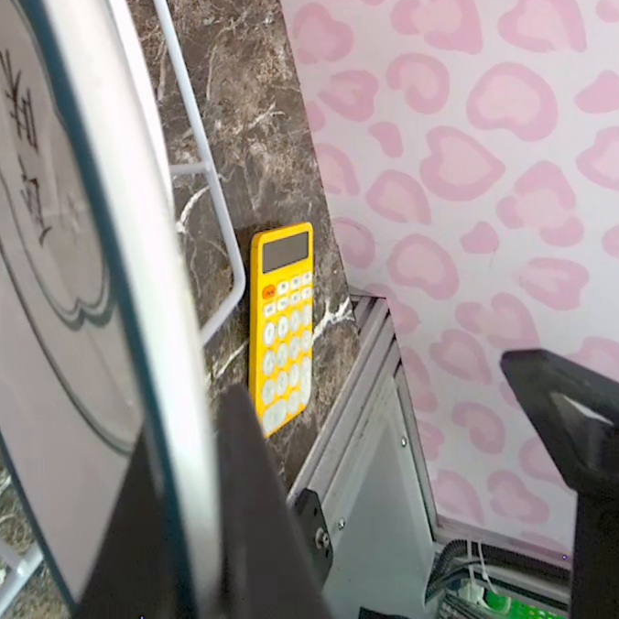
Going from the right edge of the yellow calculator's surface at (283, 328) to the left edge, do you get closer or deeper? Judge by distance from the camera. Closer.
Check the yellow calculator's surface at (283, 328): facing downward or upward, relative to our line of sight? Down.
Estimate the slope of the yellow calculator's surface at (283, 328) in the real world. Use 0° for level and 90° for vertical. 3°.
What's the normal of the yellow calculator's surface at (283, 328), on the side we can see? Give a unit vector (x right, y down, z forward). x=0.88, y=0.15, z=-0.46
